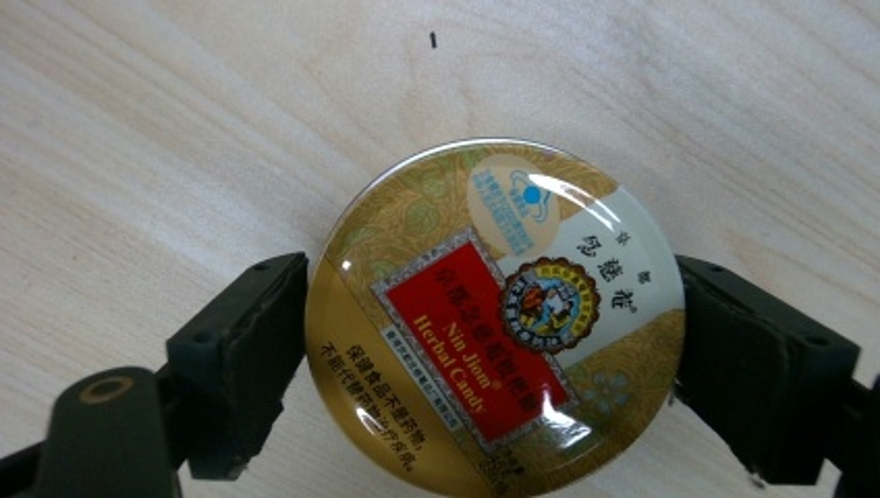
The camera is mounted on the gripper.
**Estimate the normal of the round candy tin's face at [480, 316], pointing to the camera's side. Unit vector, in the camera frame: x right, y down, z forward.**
[-0.01, 0.19, -0.98]

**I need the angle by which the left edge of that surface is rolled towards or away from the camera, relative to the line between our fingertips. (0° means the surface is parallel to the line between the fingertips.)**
1° away

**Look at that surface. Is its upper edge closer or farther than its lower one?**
closer

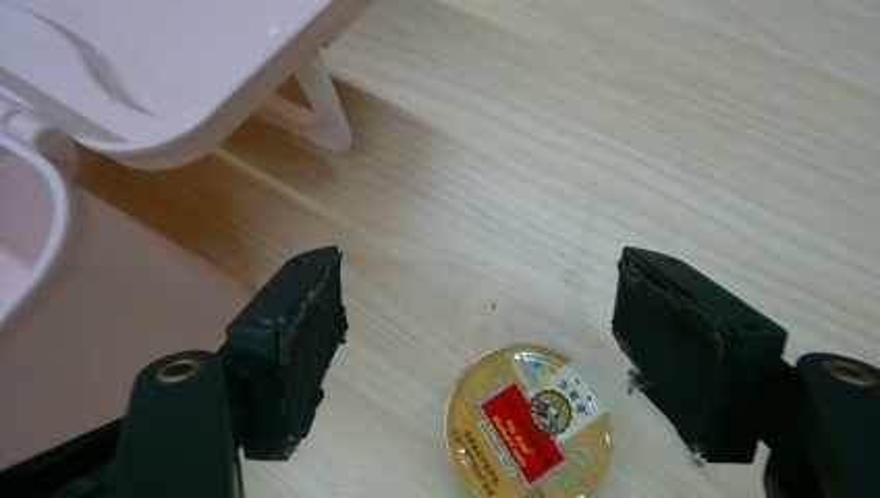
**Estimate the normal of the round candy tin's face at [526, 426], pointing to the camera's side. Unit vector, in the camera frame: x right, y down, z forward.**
[-0.05, -0.33, -0.94]

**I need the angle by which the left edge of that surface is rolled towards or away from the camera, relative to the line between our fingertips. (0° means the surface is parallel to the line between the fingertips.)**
3° away

